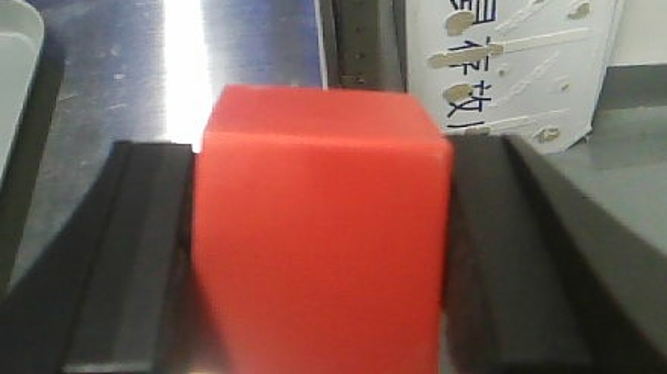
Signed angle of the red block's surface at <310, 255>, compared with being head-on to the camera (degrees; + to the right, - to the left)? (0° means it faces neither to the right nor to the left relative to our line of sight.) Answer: 3
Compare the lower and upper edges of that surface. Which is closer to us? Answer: the upper edge
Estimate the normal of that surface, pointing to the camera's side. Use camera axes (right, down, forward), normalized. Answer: [0.07, 0.33, -0.94]
